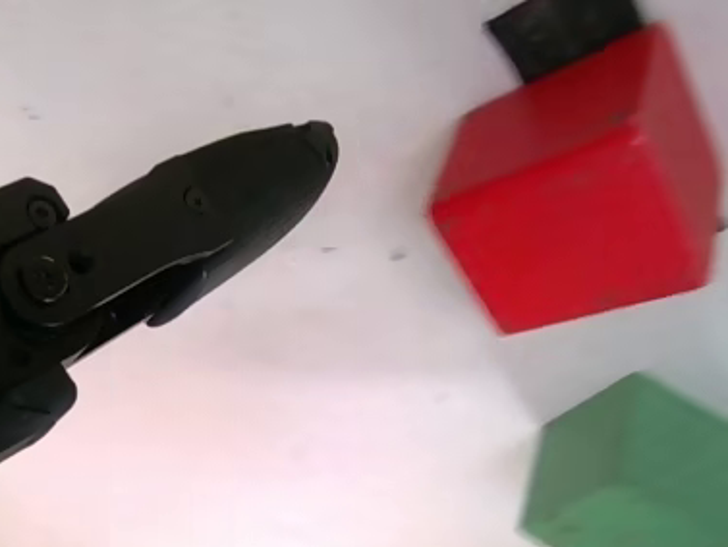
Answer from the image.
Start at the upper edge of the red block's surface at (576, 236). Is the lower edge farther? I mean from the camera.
yes
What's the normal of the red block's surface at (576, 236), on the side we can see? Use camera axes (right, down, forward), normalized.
(-0.22, 0.66, -0.72)
